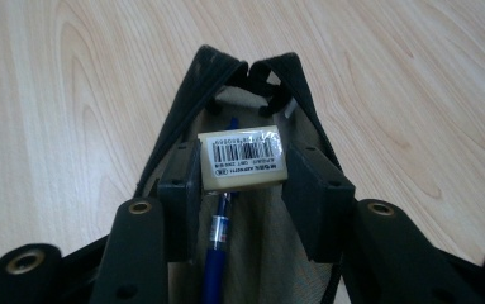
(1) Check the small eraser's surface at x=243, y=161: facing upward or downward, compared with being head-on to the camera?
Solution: Up
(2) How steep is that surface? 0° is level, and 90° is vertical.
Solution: 6°
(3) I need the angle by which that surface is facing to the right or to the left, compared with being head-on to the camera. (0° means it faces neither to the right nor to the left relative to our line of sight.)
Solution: Right by 9°
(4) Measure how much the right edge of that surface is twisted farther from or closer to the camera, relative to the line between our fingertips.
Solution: Farther by 3°
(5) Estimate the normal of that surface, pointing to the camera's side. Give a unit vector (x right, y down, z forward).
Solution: (0.14, -0.26, -0.95)
